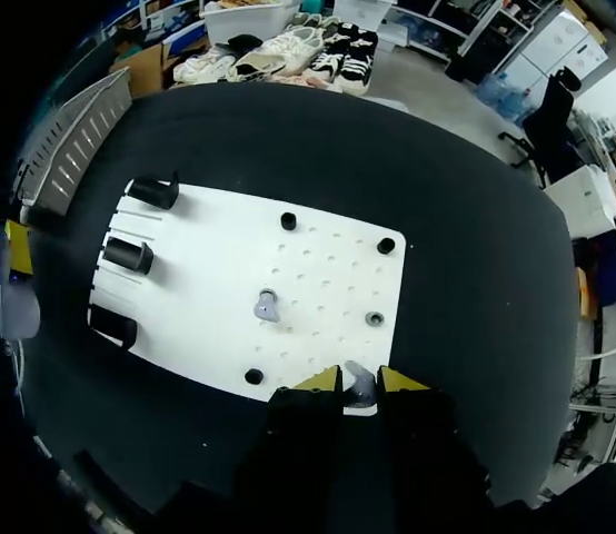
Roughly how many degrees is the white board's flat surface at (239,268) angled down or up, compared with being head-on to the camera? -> Up by 14°
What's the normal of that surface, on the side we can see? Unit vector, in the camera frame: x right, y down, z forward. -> (0.04, -0.24, -0.97)
